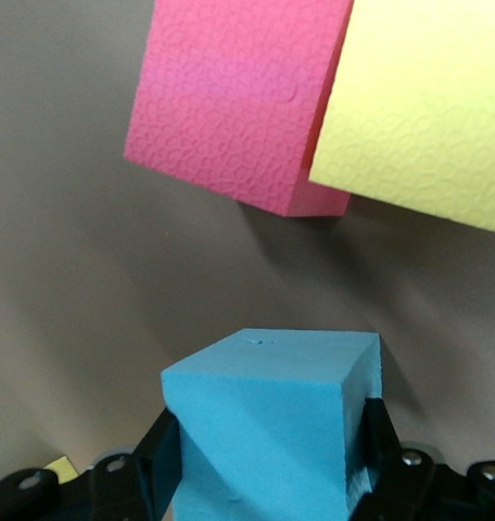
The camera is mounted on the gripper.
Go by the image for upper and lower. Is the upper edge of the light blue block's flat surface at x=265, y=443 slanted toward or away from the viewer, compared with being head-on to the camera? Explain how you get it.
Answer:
Normal (right, down, forward): x=-0.42, y=0.08, z=-0.90
Result: toward
